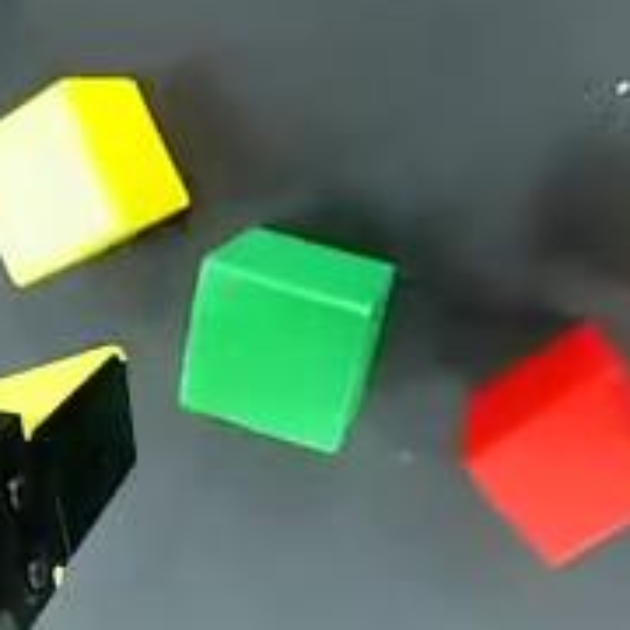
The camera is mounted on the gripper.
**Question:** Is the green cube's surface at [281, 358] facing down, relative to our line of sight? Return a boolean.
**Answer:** True

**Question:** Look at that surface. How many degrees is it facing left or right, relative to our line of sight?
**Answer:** 17 deg left

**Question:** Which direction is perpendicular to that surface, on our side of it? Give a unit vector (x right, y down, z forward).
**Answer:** (-0.23, 0.32, -0.92)

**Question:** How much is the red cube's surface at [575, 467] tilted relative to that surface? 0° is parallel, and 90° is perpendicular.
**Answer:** 4 deg

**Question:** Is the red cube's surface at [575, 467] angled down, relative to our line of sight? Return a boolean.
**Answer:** True

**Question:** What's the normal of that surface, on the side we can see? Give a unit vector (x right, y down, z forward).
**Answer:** (-0.24, 0.25, -0.94)

